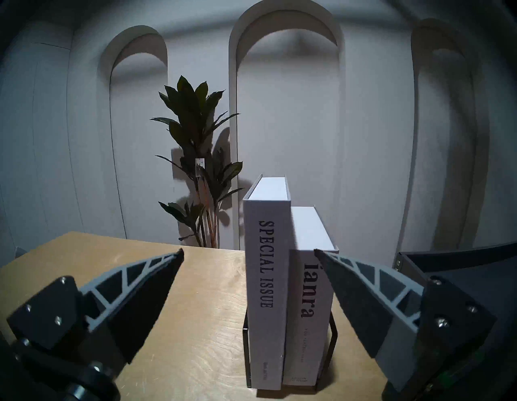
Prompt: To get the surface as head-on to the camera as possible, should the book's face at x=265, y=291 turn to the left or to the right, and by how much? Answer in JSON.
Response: {"turn": "right", "degrees": 6}

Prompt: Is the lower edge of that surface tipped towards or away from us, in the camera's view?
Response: Away.

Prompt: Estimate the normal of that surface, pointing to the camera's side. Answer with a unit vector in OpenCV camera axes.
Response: (-0.11, 0.26, -0.96)

